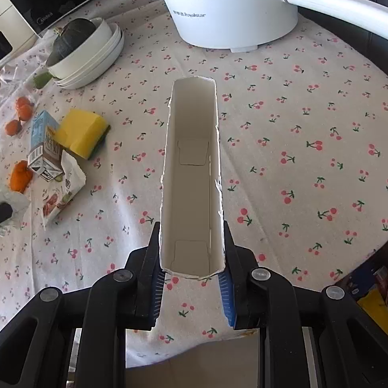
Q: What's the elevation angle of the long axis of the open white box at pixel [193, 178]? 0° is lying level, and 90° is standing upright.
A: 11 degrees
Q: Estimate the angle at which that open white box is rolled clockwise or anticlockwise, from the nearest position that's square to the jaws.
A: 0 degrees
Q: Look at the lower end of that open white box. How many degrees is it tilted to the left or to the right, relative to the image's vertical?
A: 0 degrees
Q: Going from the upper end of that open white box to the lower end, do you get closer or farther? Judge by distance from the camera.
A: closer
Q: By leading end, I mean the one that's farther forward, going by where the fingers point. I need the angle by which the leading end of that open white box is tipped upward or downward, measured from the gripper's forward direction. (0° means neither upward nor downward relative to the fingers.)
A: 55 degrees up
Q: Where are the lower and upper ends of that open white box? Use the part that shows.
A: [193, 279] and [192, 76]
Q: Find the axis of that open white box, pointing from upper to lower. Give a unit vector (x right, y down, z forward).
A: x=0.00, y=0.97, z=-0.24
